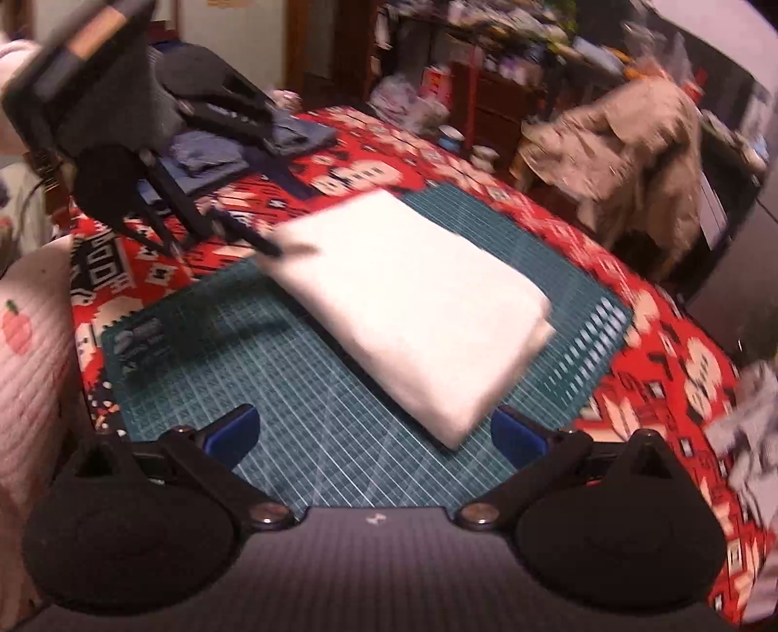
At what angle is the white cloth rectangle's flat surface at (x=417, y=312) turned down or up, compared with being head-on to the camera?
up by 38°
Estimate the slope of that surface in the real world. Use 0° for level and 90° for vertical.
5°
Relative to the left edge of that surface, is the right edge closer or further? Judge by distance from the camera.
further
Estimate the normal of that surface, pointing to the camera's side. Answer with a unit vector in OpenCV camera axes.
x=0.08, y=-0.61, z=-0.79
